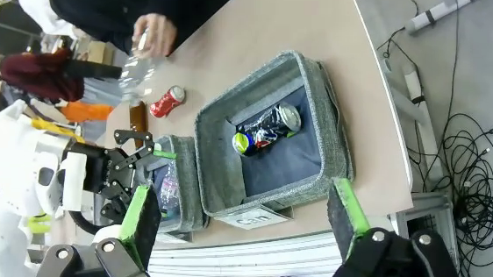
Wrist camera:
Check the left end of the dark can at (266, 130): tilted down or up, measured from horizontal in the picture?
down
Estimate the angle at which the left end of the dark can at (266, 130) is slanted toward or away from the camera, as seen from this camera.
away from the camera by 31°
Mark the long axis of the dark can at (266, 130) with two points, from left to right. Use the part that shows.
(234, 148) and (298, 111)
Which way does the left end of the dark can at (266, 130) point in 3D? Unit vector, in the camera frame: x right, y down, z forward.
(-0.72, 0.41, 0.56)
